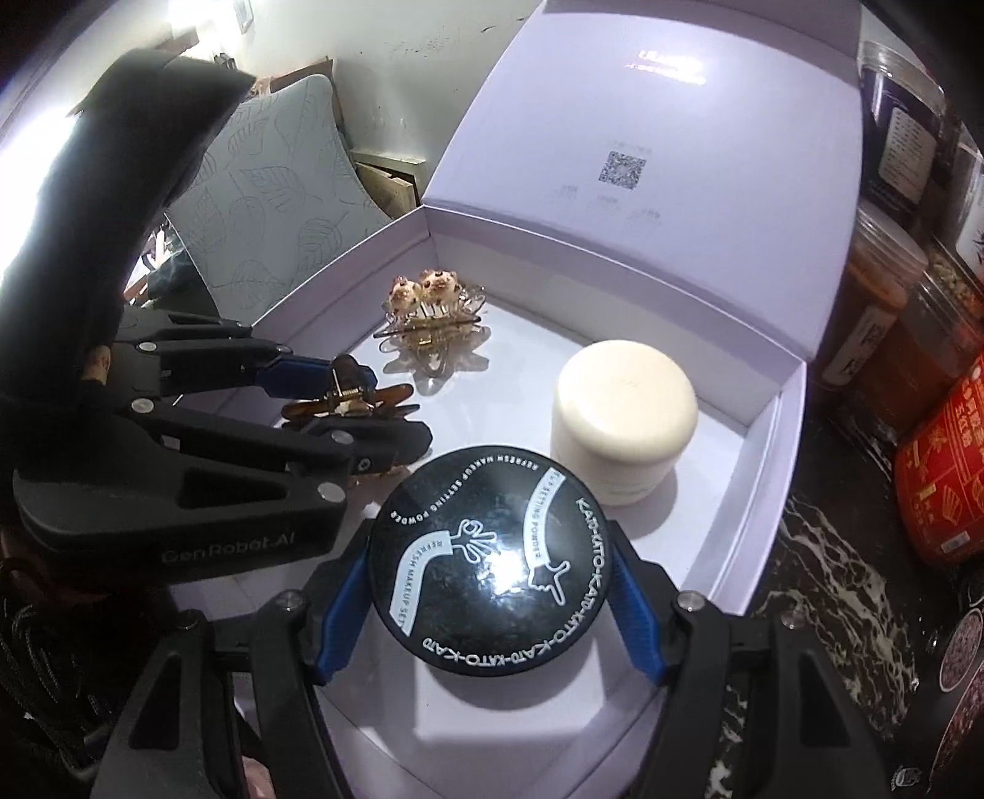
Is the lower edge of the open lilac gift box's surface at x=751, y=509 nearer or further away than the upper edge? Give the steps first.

Normal (right, down, forward): x=-0.80, y=-0.49, z=0.35
Result: nearer

